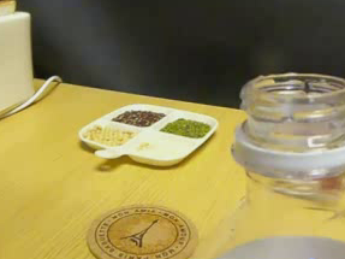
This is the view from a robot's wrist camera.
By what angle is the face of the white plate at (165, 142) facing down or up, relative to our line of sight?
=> 64 degrees up
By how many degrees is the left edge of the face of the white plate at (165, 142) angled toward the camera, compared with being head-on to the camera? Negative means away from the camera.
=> 1
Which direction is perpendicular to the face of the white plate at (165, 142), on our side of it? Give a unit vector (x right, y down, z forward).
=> [0.02, -0.91, -0.41]
